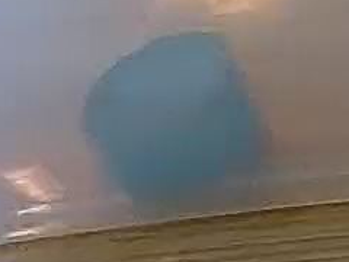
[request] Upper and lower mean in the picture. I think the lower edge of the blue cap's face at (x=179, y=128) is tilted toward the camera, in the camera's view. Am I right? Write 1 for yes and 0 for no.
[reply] 0
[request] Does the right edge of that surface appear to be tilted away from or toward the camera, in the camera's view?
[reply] Toward
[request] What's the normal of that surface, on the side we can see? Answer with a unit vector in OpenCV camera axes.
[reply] [-0.22, 0.71, -0.67]
